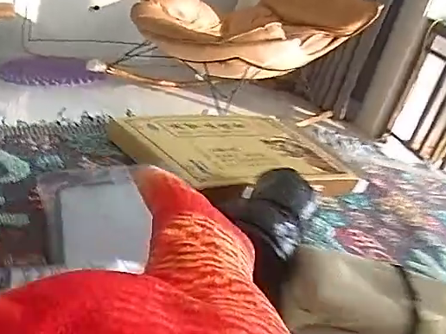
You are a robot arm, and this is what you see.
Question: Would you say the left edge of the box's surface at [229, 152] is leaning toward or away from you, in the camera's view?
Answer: Toward

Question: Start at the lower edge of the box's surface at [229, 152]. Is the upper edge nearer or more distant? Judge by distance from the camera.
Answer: More distant

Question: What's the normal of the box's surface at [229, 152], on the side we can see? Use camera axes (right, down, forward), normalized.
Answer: (0.27, -0.87, -0.41)

